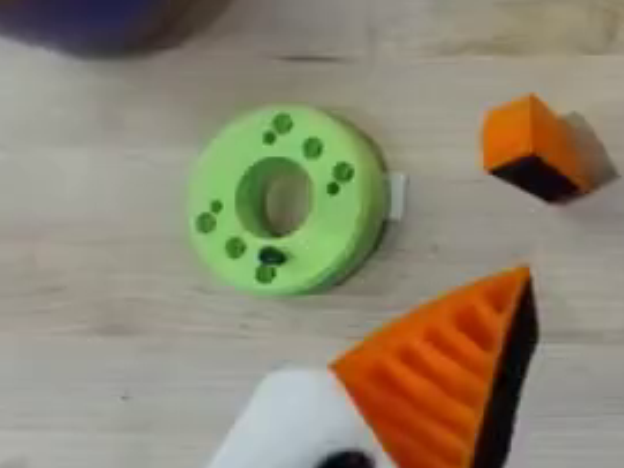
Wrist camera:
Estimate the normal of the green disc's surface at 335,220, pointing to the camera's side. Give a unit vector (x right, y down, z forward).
[-0.51, -0.11, -0.86]
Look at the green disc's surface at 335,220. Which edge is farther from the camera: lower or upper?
Upper
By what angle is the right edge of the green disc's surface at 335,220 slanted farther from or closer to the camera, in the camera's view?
Closer by 29°
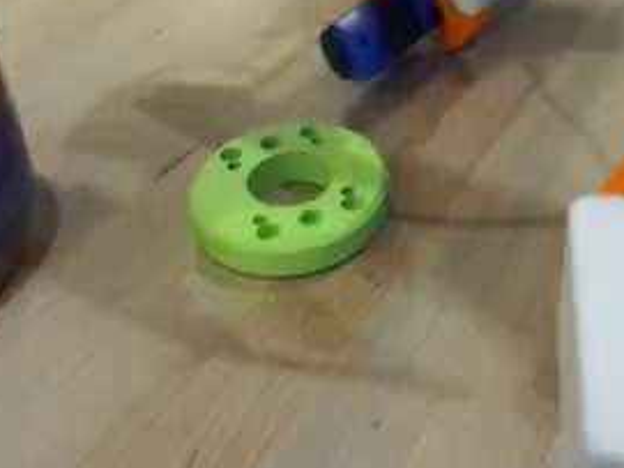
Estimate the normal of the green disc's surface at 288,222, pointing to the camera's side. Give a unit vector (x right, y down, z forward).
[-0.11, -0.69, -0.71]
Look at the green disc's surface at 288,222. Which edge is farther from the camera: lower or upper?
Upper
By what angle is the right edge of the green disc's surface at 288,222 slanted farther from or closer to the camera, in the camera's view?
Closer by 10°
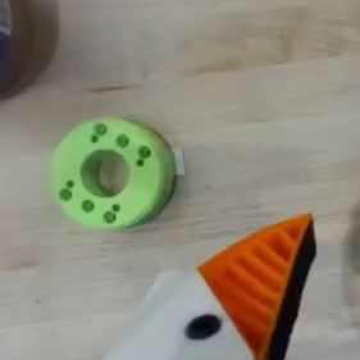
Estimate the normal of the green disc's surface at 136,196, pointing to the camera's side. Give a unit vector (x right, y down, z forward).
[-0.43, -0.05, -0.90]
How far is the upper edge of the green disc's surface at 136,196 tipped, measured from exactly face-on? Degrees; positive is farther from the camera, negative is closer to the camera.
1
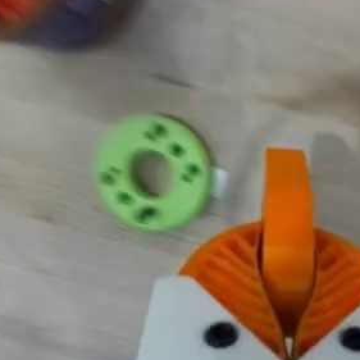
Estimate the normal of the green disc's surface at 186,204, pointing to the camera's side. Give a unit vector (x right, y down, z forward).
[-0.28, 0.12, -0.95]
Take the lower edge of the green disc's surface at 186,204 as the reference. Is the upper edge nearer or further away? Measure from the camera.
Nearer
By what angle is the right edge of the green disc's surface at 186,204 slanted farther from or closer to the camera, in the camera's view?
Closer by 16°
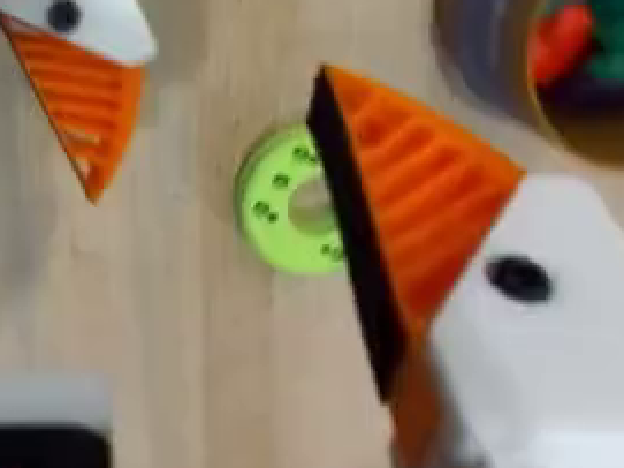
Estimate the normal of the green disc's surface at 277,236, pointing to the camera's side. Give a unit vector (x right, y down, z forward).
[0.38, 0.43, -0.82]
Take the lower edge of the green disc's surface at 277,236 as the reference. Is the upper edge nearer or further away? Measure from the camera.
Nearer
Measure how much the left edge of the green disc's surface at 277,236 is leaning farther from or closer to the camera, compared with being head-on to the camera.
Closer by 23°
